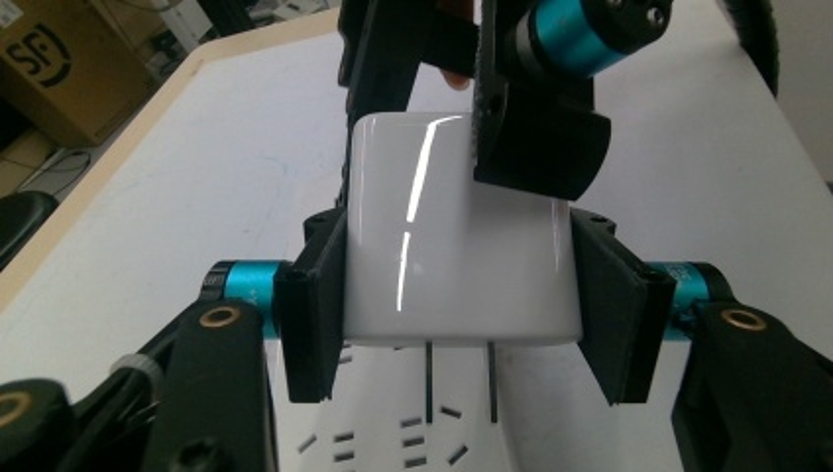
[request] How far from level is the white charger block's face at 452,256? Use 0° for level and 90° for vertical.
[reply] 30°.
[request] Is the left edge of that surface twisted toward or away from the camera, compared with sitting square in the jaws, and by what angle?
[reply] Away from the camera by 2°.
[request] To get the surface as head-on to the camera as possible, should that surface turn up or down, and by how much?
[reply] Turn it down by 10°.
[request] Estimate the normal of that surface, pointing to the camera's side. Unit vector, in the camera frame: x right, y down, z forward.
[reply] (-0.03, -0.23, -0.97)
